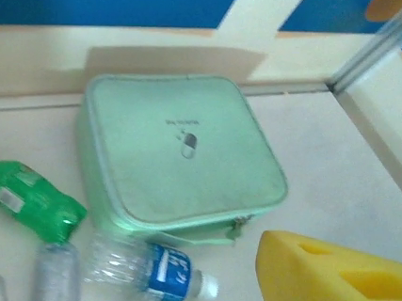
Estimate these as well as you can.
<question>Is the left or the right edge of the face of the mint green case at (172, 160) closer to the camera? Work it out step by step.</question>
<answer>Normal (right, down, forward): (0.44, -0.49, -0.75)
Result: The left edge.</answer>
